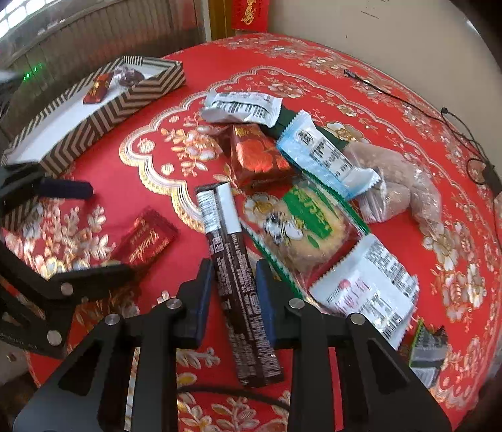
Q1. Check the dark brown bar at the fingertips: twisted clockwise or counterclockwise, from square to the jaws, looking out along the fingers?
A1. counterclockwise

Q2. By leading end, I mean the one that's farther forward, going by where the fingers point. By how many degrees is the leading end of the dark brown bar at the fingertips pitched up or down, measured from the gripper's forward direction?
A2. up by 48°

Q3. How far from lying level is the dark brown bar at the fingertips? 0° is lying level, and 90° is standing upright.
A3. 0°

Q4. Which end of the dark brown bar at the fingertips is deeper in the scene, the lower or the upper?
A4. upper

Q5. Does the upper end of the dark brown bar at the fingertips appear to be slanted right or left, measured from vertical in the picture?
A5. left

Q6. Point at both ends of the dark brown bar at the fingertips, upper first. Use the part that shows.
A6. column 209, row 184 and column 264, row 386

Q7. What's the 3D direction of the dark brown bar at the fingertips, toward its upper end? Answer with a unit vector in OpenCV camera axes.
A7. x=-0.29, y=-0.86, z=0.43

